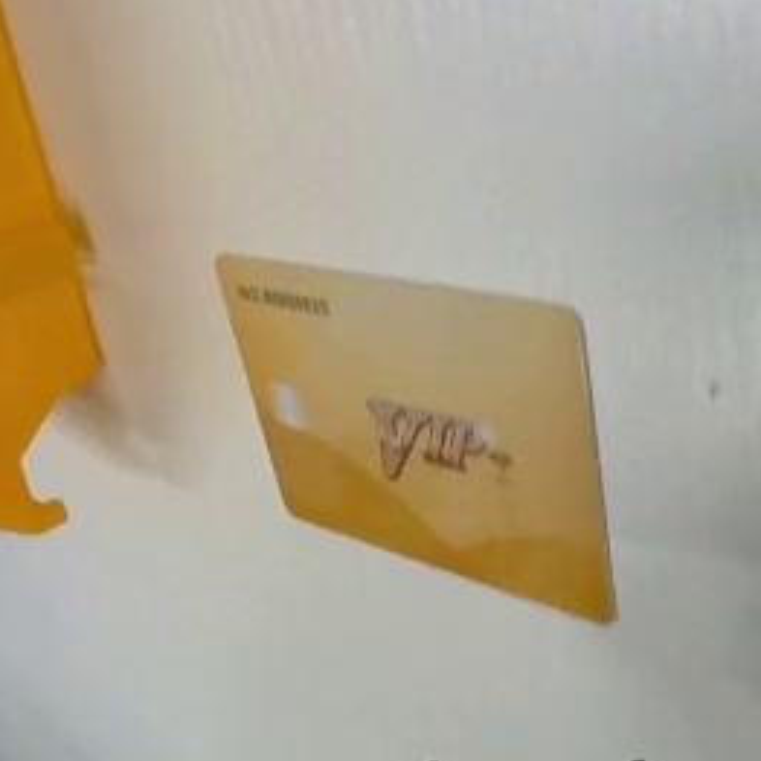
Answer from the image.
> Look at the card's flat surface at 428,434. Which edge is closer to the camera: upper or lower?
upper
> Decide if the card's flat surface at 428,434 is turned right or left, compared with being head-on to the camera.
left
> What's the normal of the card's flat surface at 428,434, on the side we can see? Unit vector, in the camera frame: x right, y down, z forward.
[-0.72, 0.37, -0.58]
